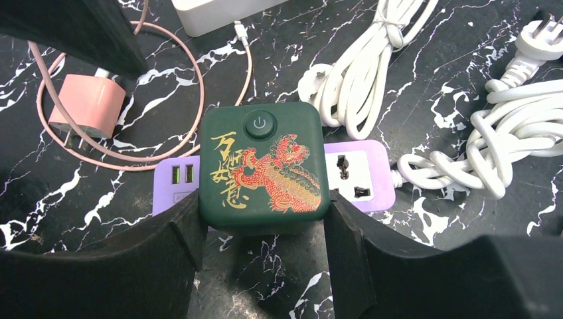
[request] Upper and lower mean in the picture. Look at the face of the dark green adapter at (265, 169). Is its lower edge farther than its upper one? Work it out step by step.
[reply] Normal (right, down, forward): x=-0.01, y=-0.33, z=-0.94
Result: no
